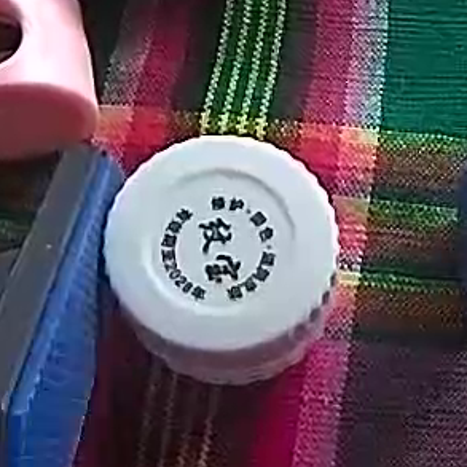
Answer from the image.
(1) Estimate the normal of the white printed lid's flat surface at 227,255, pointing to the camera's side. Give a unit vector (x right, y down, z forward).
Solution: [-0.05, -0.24, -0.97]
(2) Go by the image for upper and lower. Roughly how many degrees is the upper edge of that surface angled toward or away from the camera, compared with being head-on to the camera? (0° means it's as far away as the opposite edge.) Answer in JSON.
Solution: {"direction": "away", "degrees": 12}
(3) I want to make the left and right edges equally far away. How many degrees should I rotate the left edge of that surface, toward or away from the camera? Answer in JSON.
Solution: {"turn": "toward", "degrees": 3}
